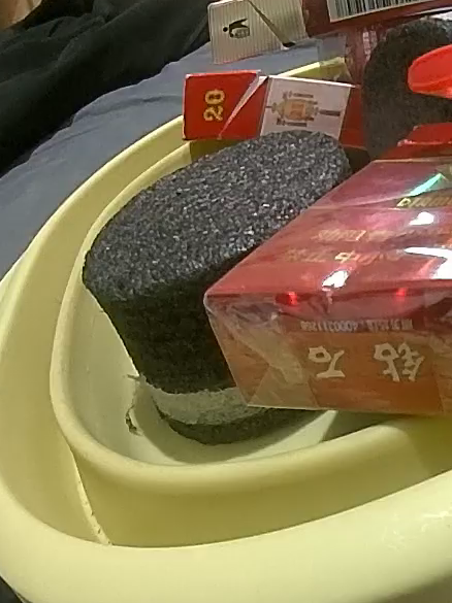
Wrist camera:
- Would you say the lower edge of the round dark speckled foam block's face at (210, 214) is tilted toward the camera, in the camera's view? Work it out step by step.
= Normal (right, down, forward): (-0.37, -0.75, -0.55)
Result: Yep.
